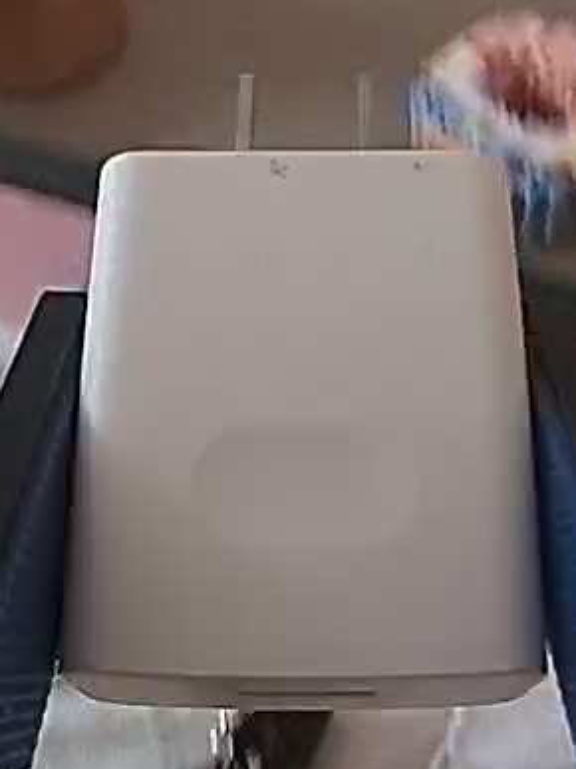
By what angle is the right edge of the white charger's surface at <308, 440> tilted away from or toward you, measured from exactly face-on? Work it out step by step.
Normal (right, down, forward): [-0.02, -0.37, -0.93]
Result: 0 deg
